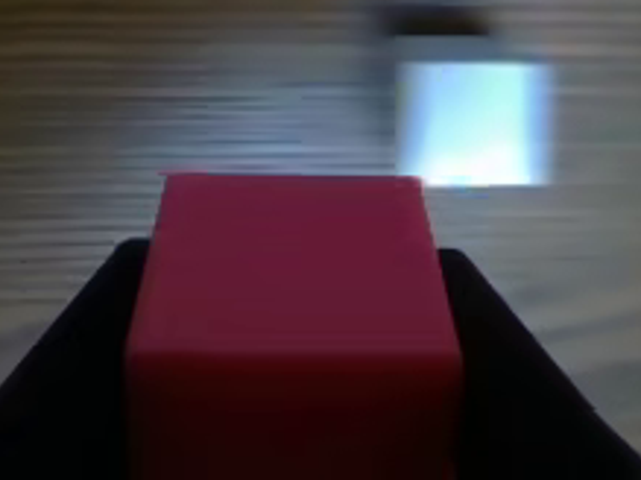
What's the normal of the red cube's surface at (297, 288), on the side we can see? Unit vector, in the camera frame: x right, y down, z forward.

x=0.04, y=-0.81, z=-0.59

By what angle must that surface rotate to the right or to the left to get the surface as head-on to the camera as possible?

turn it left by 3 degrees

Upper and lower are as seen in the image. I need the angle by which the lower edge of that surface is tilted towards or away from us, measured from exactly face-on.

towards by 51 degrees

